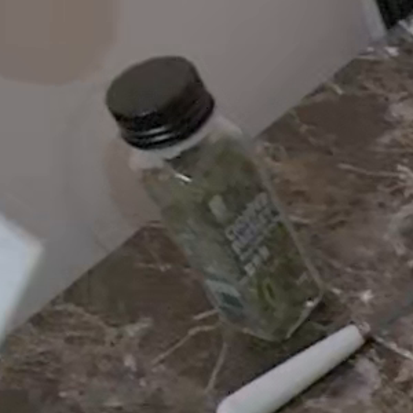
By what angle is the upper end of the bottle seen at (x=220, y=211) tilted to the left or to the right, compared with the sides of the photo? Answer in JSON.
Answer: {"direction": "left", "degrees": 29}
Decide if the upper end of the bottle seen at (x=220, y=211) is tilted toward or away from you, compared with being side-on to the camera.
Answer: toward
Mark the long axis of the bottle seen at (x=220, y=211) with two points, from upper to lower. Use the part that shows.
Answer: (x=137, y=63) and (x=291, y=337)
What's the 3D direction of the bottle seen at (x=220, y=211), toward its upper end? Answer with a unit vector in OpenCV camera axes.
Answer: x=-0.44, y=-0.81, z=-0.39
